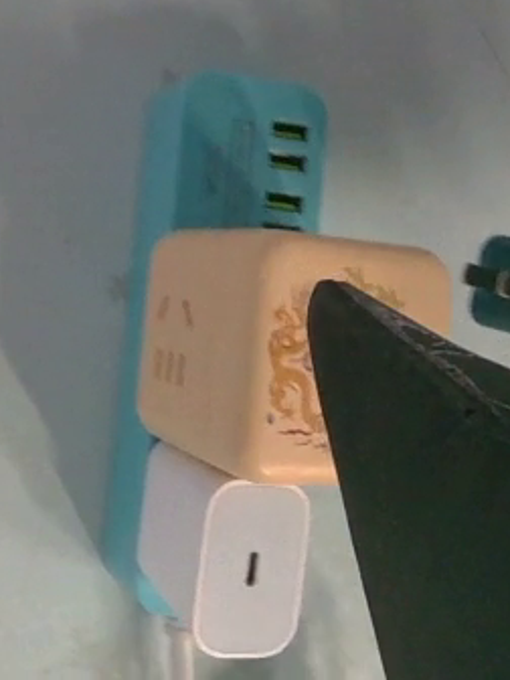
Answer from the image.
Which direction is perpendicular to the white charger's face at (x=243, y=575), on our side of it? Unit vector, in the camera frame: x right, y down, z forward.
(0.45, 0.14, -0.88)
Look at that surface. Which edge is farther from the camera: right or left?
right
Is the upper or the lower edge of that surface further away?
lower
